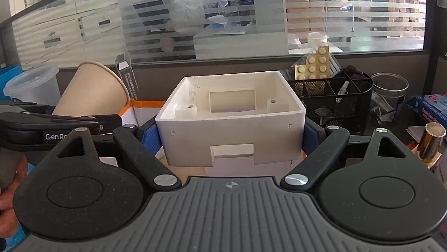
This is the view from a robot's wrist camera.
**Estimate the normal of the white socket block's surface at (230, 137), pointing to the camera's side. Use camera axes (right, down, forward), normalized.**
x=-0.01, y=0.37, z=-0.93

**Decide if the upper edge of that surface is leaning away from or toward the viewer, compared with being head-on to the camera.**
Toward.

